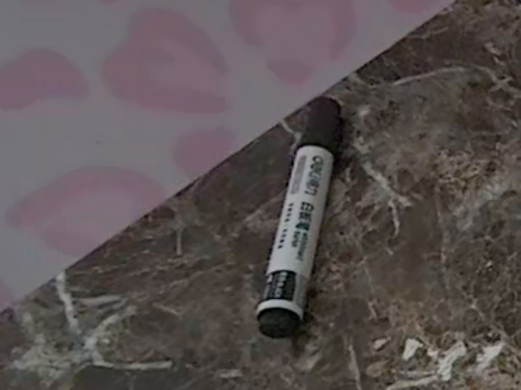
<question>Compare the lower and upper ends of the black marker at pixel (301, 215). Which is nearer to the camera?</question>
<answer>The lower end.</answer>
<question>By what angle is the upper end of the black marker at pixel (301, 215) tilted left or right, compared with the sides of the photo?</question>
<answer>13 degrees right.</answer>
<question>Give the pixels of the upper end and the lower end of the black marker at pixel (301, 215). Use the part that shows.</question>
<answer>(329, 97) and (273, 336)</answer>
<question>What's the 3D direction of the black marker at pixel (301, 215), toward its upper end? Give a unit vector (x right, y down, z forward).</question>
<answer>x=0.17, y=-0.70, z=0.69</answer>
